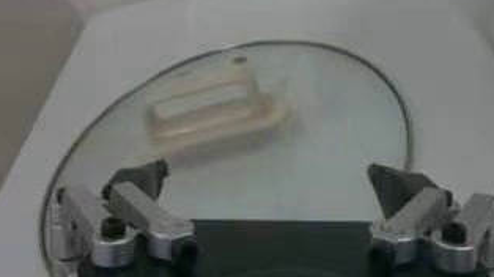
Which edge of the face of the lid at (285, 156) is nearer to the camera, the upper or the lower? Lower
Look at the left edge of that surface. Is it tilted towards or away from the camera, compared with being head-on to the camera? Away
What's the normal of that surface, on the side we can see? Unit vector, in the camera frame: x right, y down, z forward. x=-0.28, y=-0.68, z=-0.67
